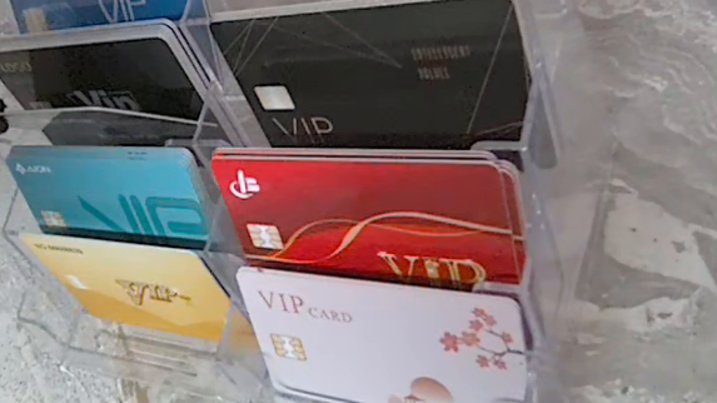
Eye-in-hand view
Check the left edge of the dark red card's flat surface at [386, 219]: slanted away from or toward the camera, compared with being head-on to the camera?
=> away
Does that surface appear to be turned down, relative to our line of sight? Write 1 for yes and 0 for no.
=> 1
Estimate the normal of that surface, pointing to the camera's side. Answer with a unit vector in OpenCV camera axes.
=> (-0.40, 0.59, -0.70)
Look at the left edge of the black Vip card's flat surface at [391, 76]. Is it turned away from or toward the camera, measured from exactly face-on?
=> away
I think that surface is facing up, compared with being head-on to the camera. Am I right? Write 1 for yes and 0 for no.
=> 0
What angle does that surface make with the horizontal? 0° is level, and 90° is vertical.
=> 76°
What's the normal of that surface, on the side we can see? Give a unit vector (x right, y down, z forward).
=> (-0.35, 0.73, -0.58)
